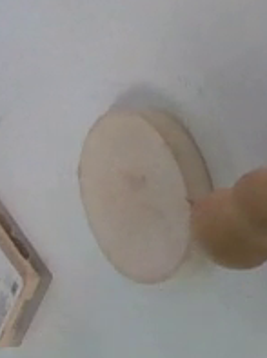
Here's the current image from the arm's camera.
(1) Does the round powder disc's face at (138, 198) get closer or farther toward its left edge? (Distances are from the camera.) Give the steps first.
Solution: Normal (right, down, forward): x=-0.85, y=0.09, z=-0.52
Result: farther
